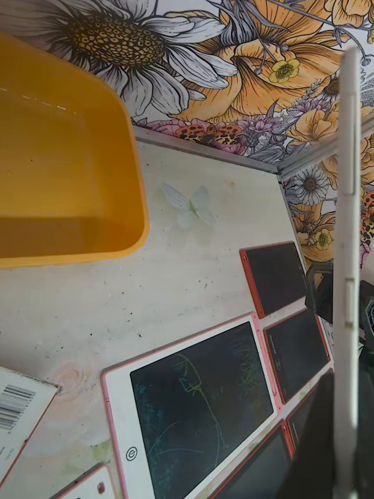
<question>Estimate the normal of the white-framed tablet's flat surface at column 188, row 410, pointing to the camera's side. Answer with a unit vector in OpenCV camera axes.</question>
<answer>x=0.60, y=-0.31, z=-0.73</answer>
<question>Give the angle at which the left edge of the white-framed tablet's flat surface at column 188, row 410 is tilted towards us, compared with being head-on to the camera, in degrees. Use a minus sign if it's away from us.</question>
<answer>38</answer>
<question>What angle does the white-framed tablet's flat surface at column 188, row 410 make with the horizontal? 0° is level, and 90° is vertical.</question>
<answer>1°.</answer>
